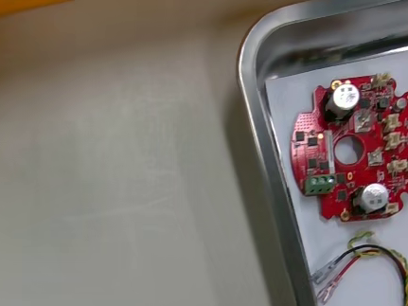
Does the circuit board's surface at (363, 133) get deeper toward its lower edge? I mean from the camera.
no
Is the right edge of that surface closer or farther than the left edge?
farther
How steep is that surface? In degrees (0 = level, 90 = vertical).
7°
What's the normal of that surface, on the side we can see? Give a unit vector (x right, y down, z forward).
(0.07, -0.31, -0.95)
